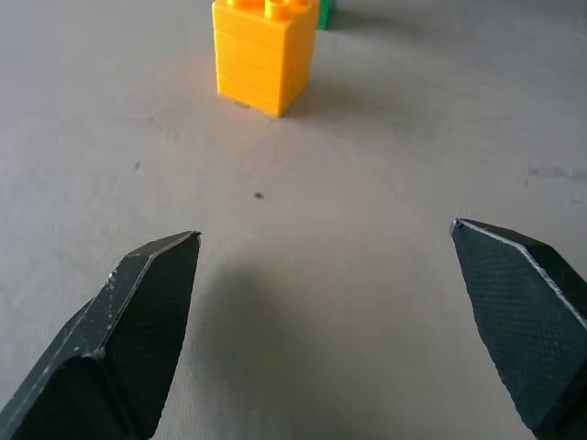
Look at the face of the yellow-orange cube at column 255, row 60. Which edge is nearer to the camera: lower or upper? Upper.
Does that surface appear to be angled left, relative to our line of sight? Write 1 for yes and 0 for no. 1
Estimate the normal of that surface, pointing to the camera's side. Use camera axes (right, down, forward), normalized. [-0.44, 0.68, -0.59]
